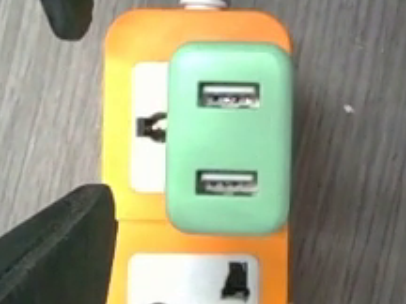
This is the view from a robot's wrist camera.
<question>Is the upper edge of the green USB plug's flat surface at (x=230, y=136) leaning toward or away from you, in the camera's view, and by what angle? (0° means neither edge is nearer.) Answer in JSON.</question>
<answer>{"direction": "toward", "degrees": 2}</answer>
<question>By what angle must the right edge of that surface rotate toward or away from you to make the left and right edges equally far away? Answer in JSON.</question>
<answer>{"turn": "away", "degrees": 3}</answer>
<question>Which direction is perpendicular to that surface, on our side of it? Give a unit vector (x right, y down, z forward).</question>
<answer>x=-0.08, y=0.05, z=-1.00</answer>
